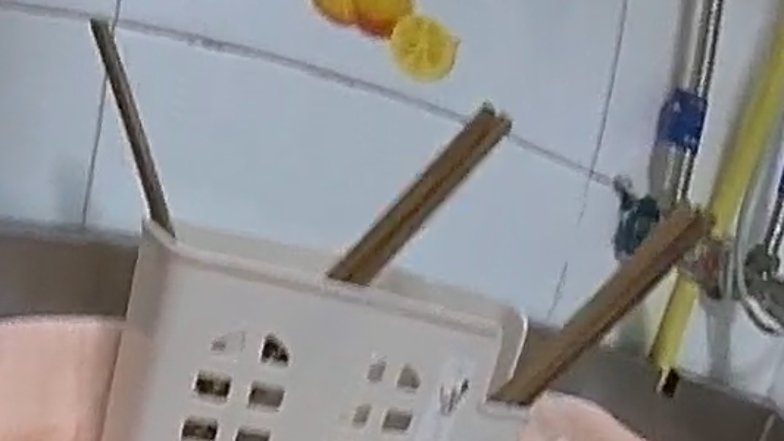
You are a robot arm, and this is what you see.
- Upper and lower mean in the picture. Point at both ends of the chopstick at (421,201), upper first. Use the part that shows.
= (502,113) and (337,290)
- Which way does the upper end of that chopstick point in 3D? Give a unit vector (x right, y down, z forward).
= x=0.69, y=-0.72, z=-0.03
